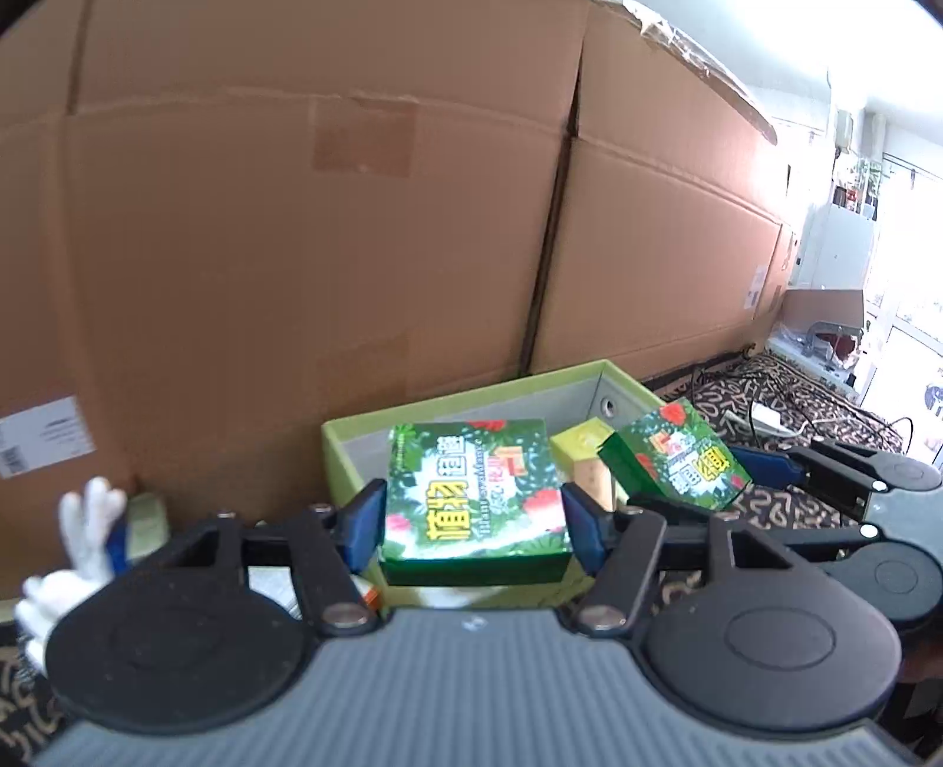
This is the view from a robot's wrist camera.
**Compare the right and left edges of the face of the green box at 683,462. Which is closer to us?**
left

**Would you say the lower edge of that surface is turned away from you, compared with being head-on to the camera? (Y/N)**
N

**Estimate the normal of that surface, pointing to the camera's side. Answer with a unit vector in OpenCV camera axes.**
x=0.19, y=-0.68, z=-0.71

